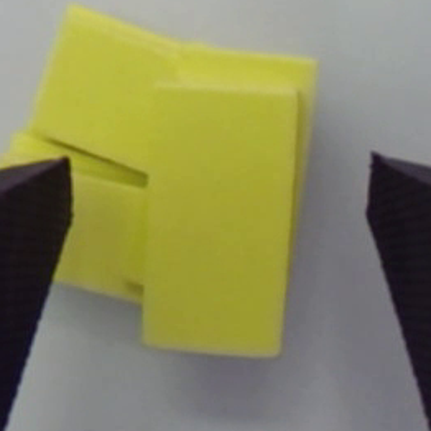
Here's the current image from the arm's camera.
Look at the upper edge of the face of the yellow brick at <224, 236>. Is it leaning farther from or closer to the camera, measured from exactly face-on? Closer to the camera
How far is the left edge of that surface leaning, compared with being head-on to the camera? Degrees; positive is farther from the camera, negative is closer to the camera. 6
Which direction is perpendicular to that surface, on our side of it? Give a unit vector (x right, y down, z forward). x=-0.11, y=0.24, z=-0.97
